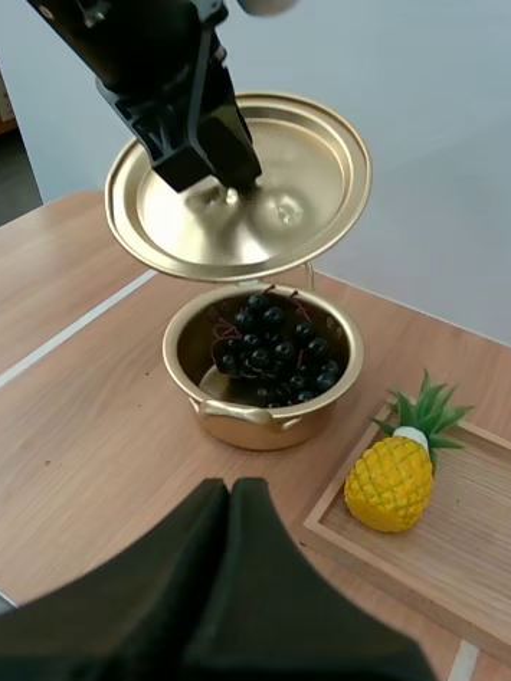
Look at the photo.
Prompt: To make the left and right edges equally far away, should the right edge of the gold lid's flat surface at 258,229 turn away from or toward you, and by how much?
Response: Turn it 2° away from me.

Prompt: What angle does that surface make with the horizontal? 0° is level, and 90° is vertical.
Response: 22°.

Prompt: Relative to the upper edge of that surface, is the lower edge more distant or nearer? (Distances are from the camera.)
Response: Nearer.

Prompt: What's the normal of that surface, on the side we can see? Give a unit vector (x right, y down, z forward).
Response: (-0.03, -0.45, -0.89)

